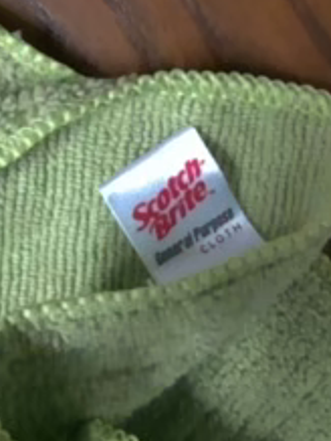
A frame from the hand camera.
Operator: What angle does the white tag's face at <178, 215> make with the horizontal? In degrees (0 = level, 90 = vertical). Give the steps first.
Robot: Normal (right, down, forward): (0.05, 0.19, -0.98)
Up: (0.00, 0.25, -0.97)
Result: 5°.
